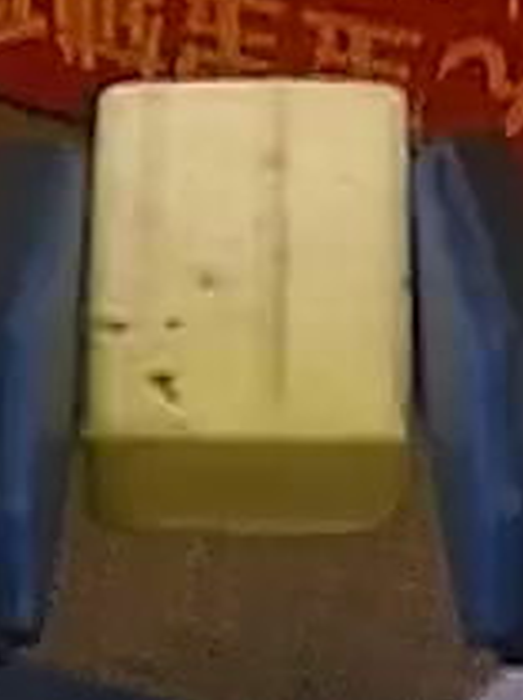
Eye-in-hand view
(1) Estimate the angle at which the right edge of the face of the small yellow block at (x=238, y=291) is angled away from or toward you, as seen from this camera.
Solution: 3° toward me
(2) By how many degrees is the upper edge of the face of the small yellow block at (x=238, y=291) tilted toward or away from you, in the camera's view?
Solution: 30° away from me
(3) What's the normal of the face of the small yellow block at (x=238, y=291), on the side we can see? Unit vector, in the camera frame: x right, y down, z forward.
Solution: x=-0.04, y=-0.48, z=-0.87
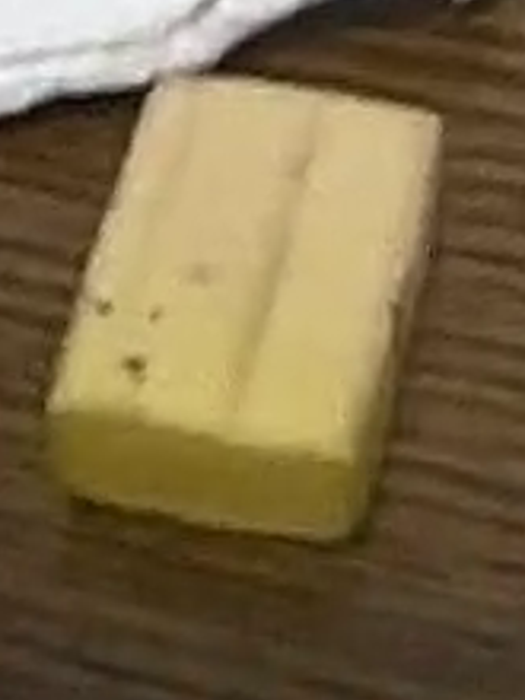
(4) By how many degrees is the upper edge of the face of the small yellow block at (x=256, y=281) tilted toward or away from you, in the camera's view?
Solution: 38° away from me
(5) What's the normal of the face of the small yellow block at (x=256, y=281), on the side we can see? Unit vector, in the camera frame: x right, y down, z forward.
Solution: x=-0.06, y=-0.59, z=-0.80
